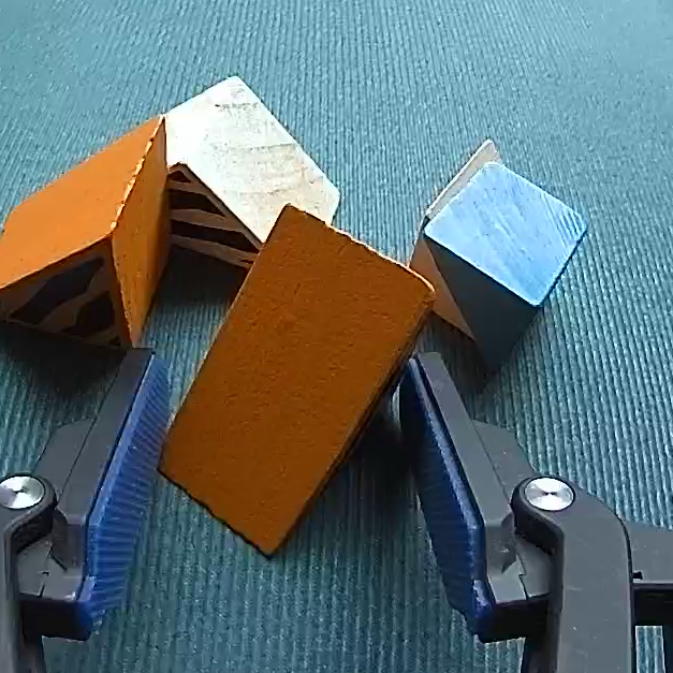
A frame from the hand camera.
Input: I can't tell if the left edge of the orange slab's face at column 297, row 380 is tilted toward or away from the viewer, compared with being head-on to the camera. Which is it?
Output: away
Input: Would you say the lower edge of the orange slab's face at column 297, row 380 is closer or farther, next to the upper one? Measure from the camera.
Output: farther
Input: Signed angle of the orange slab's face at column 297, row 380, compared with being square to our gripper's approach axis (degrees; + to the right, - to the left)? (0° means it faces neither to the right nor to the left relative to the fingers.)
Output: -26
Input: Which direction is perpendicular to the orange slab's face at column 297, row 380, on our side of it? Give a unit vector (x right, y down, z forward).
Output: x=-0.33, y=0.14, z=-0.93
